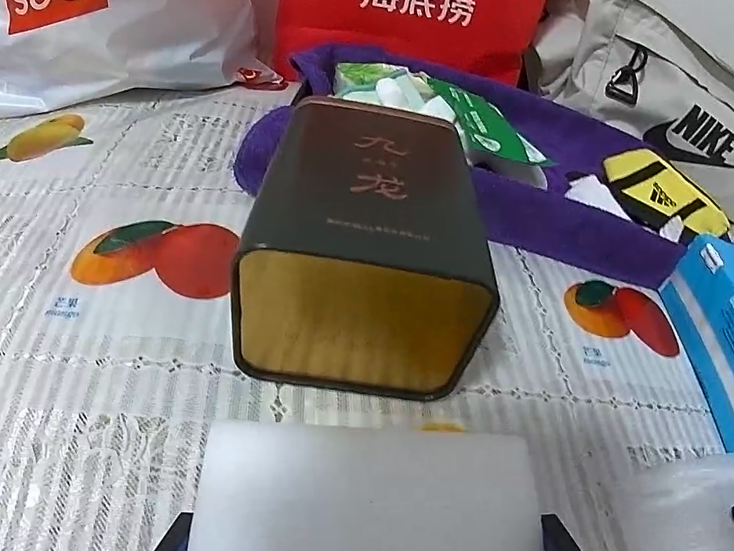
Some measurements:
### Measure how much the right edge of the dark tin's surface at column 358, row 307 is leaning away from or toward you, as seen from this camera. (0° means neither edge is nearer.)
4° toward

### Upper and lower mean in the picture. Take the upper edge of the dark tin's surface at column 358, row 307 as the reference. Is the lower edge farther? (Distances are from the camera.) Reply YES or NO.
YES

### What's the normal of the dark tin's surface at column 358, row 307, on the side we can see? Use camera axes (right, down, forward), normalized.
x=-0.04, y=0.65, z=-0.76

